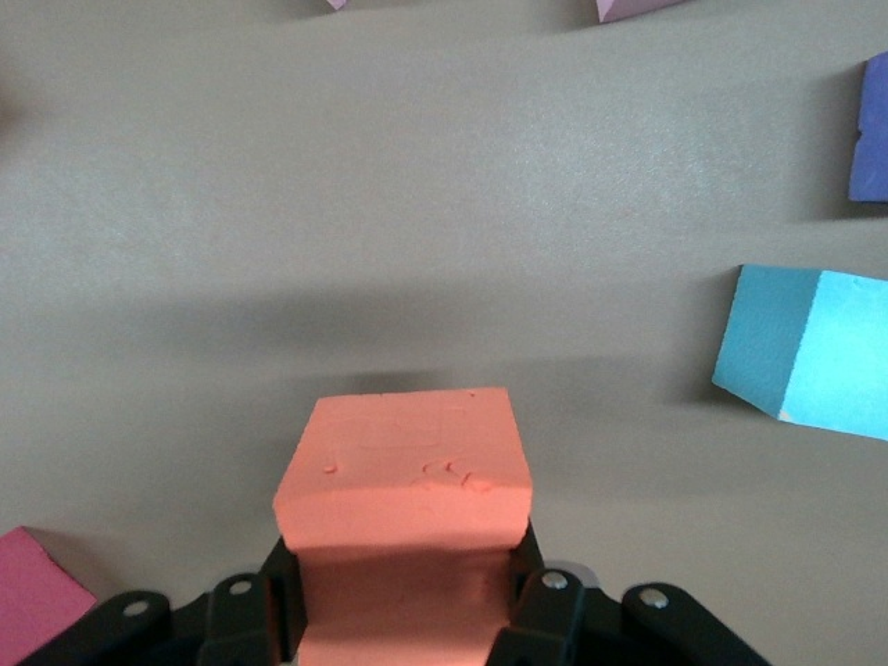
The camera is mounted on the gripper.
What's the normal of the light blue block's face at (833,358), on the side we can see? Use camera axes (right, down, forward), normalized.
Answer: (-0.07, 0.17, -0.98)
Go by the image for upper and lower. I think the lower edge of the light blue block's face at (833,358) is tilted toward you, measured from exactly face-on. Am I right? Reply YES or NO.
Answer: NO
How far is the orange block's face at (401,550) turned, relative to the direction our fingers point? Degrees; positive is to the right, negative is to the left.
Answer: -1
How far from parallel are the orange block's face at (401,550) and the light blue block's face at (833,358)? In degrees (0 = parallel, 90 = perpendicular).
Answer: 6 degrees.
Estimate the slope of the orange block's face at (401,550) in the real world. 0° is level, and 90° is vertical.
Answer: 6 degrees.
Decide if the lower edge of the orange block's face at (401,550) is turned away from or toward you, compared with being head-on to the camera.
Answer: Away.
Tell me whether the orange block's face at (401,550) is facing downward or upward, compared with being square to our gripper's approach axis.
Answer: Down.
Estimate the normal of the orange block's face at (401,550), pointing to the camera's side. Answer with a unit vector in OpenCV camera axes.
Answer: (-0.01, 0.25, -0.97)
